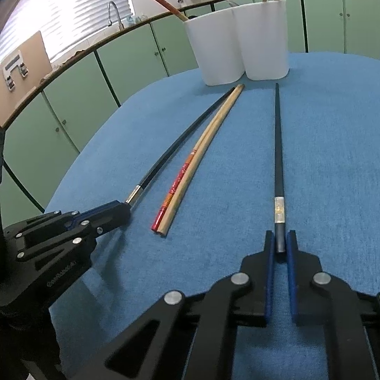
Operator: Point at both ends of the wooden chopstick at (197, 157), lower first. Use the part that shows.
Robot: (162, 234) and (242, 83)
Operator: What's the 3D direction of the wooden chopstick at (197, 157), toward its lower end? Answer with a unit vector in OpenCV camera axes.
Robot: x=-0.37, y=0.79, z=-0.49
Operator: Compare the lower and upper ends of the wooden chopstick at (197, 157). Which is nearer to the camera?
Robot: Lower
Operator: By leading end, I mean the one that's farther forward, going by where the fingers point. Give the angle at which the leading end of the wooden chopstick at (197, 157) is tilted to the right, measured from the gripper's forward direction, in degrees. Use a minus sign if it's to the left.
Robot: 9
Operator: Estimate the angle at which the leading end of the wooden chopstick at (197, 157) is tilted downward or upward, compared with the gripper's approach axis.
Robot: Up by 37°
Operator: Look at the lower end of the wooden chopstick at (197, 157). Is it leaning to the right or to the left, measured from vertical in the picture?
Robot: Left
